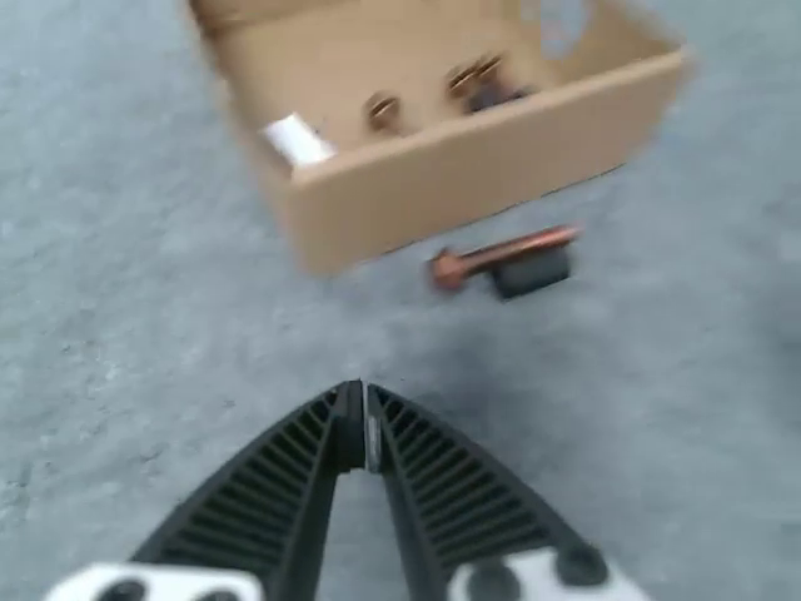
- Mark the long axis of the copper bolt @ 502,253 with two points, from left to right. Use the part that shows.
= 431,276 and 578,229
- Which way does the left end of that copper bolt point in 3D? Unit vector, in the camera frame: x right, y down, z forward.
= (-0.89, 0.29, -0.35)
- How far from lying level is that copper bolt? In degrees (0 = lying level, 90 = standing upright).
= 5°
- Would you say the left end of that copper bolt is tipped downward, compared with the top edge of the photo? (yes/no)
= yes
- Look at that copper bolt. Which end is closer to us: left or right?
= the left end
